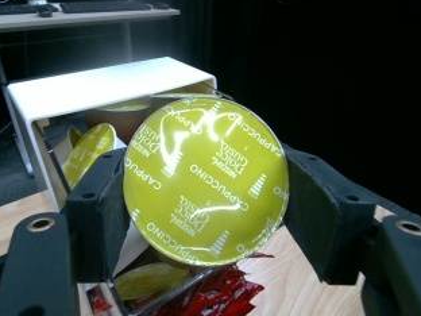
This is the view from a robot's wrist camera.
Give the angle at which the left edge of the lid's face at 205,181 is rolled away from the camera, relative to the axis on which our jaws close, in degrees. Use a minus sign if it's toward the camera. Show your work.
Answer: Normal (right, down, forward): x=0.14, y=-0.19, z=-0.97
Line between the fingertips: x=0.99, y=0.00, z=0.11
Result: -2
